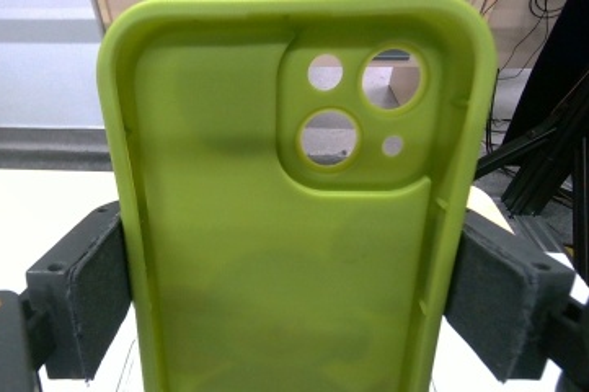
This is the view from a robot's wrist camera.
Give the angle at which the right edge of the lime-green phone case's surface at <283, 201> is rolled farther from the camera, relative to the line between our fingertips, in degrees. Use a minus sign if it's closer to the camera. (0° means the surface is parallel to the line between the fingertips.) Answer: -2
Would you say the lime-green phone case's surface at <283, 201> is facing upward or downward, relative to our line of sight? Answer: Downward.
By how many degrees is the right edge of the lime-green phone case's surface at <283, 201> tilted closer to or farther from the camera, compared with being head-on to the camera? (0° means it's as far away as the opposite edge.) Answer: 4° farther from the camera.
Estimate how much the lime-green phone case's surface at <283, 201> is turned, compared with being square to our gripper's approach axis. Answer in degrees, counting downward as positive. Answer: 1
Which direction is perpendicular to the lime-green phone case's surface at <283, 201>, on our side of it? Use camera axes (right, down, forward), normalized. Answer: (0.09, 0.31, -0.95)
